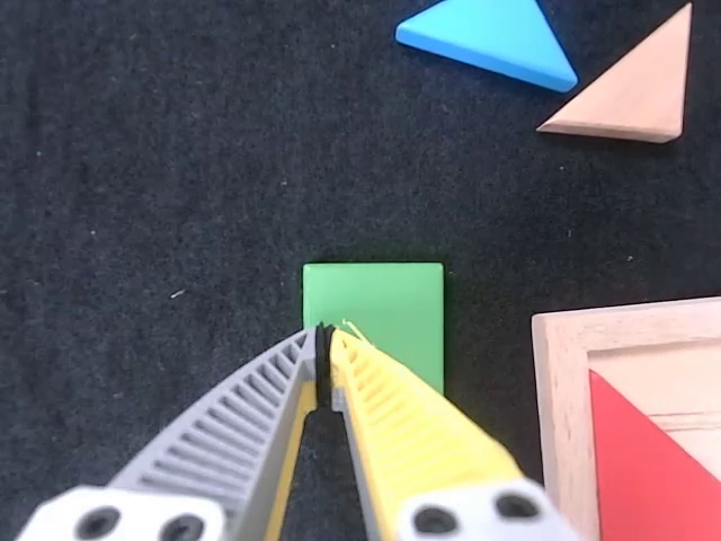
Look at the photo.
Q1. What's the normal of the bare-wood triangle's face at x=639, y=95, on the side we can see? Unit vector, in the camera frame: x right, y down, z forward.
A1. (0.01, 0.02, -1.00)

